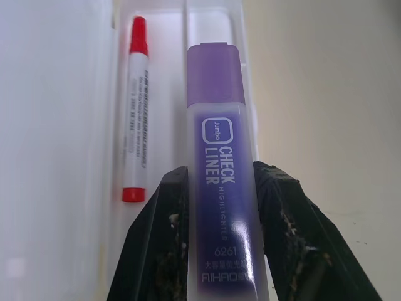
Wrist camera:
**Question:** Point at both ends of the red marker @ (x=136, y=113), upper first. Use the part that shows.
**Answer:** (x=139, y=16) and (x=135, y=201)

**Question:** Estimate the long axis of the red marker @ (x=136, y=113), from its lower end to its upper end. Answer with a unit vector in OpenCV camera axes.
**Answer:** (-0.04, -0.97, 0.22)

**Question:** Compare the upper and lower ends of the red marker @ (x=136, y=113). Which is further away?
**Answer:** upper

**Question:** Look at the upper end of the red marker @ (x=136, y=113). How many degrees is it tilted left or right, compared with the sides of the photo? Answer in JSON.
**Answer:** {"direction": "right", "degrees": 1}

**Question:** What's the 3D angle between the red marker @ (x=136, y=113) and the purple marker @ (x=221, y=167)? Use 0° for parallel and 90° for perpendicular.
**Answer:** 11 degrees

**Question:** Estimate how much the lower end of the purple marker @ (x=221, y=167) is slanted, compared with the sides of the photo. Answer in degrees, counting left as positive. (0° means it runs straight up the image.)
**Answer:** -3

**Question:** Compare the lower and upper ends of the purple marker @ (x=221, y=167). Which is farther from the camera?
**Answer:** upper

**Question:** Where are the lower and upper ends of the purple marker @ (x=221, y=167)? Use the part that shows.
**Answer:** (x=228, y=300) and (x=214, y=42)

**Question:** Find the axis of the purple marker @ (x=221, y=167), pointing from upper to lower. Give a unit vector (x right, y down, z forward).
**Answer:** (0.02, 0.92, -0.40)

